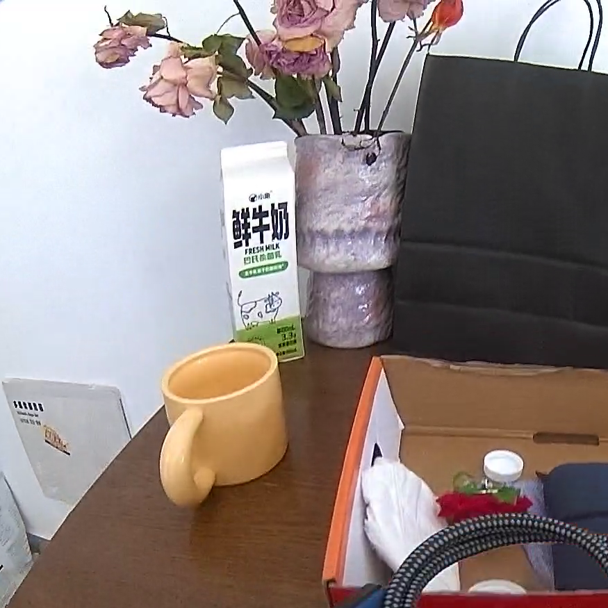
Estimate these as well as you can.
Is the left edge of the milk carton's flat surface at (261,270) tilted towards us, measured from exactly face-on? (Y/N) Y
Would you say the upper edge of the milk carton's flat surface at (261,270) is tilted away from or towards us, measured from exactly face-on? Towards.
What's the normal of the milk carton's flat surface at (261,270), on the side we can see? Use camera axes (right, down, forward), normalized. [0.23, 0.29, -0.93]
